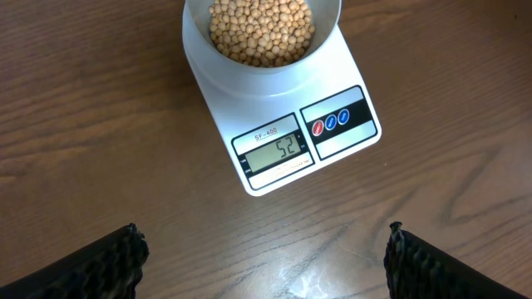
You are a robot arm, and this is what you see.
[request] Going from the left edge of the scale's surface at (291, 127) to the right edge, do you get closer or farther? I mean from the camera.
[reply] farther
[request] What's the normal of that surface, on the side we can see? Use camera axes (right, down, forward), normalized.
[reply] x=0.12, y=0.03, z=-0.99
